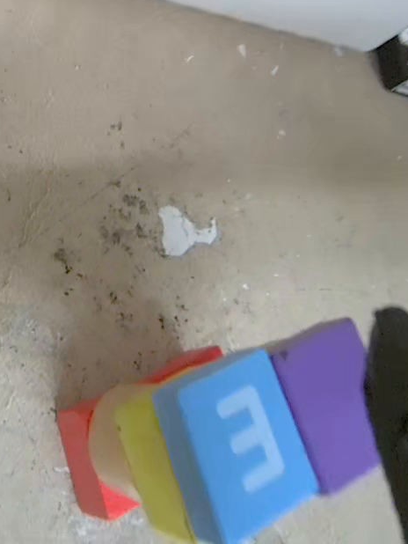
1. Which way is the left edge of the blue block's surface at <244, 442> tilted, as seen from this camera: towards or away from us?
towards
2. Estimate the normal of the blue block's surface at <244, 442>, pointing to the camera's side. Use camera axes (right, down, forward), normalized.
(0.47, -0.16, -0.87)
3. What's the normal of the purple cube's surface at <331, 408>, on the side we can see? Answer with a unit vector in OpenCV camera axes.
(0.49, -0.17, -0.85)
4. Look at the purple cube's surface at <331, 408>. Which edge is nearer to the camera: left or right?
left
